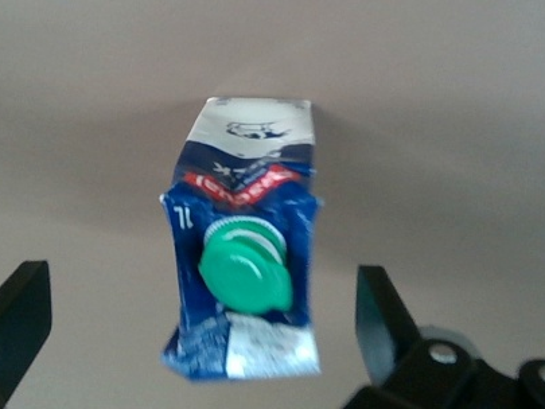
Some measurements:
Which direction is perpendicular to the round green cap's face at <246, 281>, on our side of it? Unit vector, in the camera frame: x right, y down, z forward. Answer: x=-0.29, y=0.48, z=-0.83
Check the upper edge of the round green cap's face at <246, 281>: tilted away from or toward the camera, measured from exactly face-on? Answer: Toward the camera
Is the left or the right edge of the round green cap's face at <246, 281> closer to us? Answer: The right edge
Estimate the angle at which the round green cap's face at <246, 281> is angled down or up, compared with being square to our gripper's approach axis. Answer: Down by 11 deg
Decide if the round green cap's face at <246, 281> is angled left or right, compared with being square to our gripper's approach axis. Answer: Left
